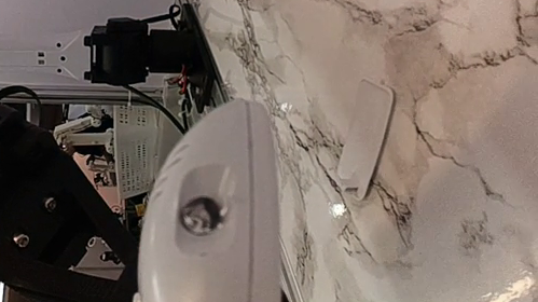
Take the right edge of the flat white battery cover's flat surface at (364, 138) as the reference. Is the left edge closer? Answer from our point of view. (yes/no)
no

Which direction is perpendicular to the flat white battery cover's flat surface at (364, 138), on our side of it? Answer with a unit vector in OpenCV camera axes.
[-0.90, 0.03, -0.43]

